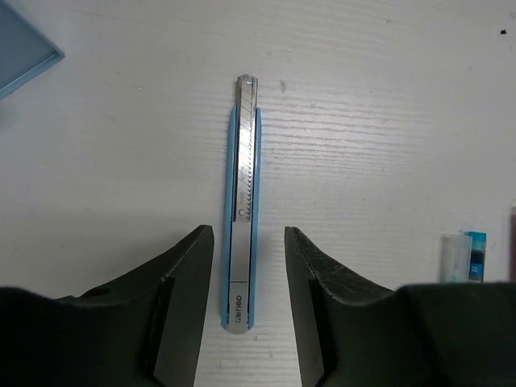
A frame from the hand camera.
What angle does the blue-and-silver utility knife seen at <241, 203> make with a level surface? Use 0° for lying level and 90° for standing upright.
0°
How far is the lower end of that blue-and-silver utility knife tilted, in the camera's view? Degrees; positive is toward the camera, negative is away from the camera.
-2
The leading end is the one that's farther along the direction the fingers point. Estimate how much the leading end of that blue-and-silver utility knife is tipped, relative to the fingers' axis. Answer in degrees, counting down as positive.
-40
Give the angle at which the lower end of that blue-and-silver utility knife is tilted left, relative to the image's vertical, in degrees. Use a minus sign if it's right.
2
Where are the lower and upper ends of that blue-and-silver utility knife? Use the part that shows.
<238, 333> and <245, 75>
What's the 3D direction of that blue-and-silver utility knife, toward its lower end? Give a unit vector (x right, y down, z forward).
x=-0.03, y=1.00, z=0.00
